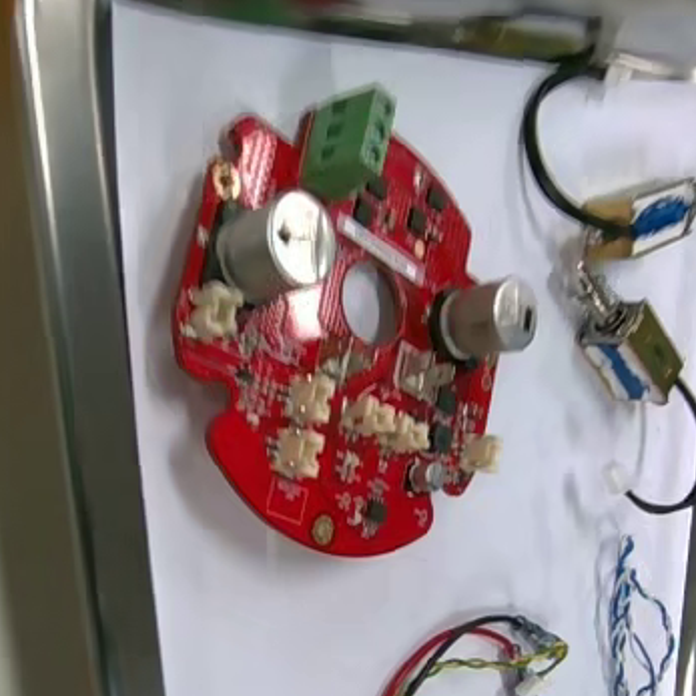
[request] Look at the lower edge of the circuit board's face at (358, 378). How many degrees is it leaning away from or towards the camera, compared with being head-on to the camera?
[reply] 2 degrees away from the camera.
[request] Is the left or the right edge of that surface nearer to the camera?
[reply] The left edge.
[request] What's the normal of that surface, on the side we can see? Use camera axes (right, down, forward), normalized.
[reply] x=0.70, y=-0.01, z=-0.72
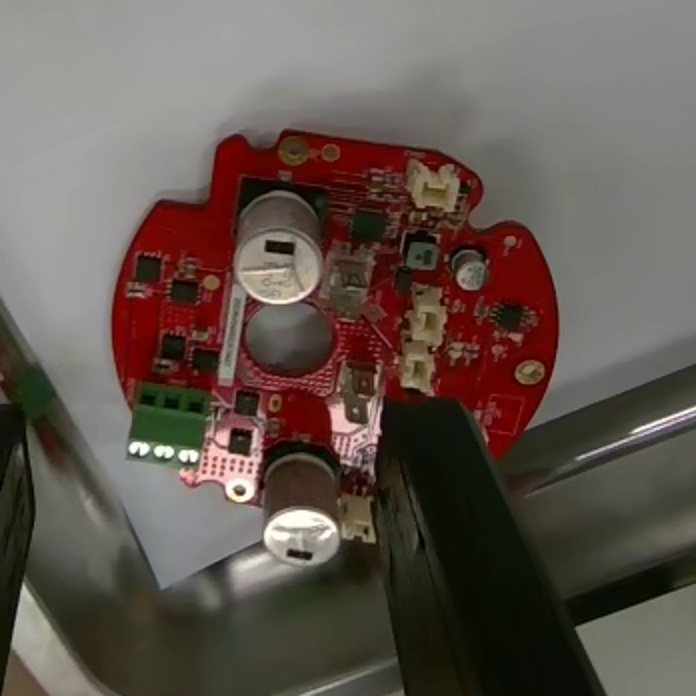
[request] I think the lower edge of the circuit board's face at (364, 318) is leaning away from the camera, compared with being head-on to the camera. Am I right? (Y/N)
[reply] Y
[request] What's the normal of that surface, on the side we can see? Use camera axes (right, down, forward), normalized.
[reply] x=0.07, y=0.60, z=-0.80
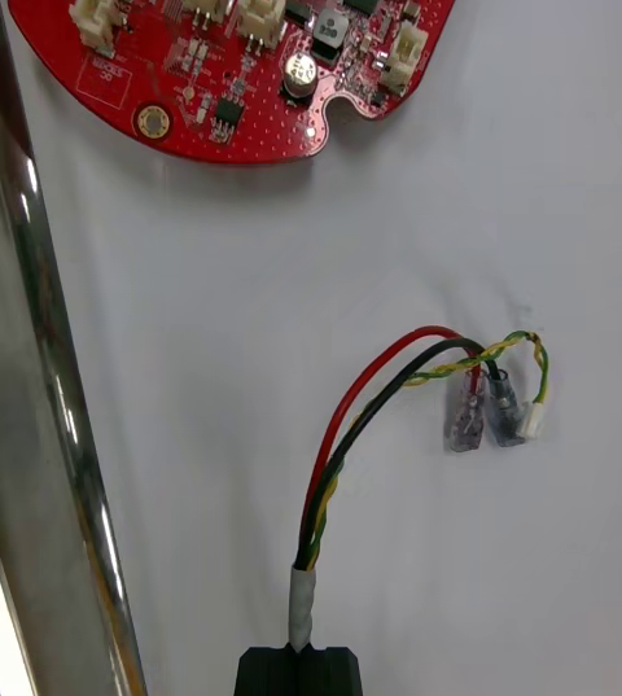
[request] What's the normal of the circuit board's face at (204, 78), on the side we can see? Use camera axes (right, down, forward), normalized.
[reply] x=0.06, y=0.06, z=-1.00
